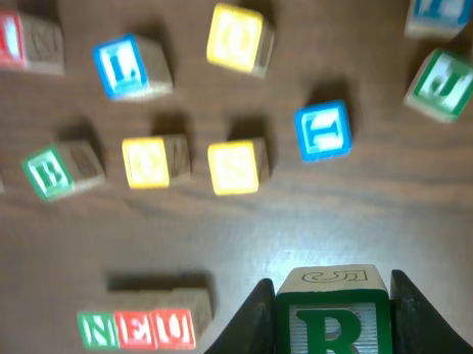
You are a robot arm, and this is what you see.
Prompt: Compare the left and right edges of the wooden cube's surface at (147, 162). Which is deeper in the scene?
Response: The left edge.

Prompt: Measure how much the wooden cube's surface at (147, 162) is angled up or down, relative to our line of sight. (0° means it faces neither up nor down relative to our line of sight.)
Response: 11° down.

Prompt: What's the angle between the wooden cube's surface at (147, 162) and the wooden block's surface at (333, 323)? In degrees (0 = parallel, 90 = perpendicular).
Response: 16°.

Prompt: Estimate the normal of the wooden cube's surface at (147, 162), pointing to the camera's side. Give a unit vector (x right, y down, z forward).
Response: (-0.35, 0.19, -0.92)

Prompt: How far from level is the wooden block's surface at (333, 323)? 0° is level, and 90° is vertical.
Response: 15°.

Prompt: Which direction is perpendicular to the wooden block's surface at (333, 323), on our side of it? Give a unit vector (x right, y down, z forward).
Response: (-0.30, -0.08, -0.95)

